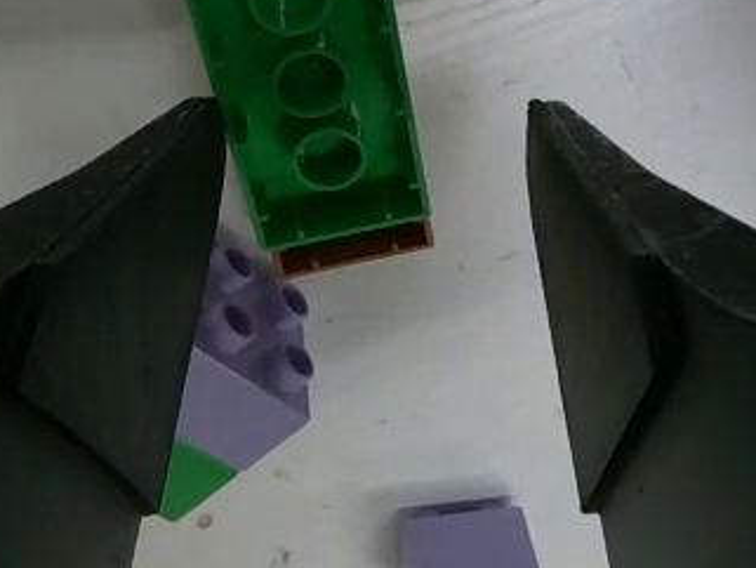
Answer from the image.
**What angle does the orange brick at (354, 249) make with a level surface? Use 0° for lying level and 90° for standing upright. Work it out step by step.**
Ends: right (432, 232); left (275, 266)
Axis, left to right (right, down, forward): (0.98, -0.20, -0.01)
Up: (0.12, 0.68, -0.72)
Result: 1 degree

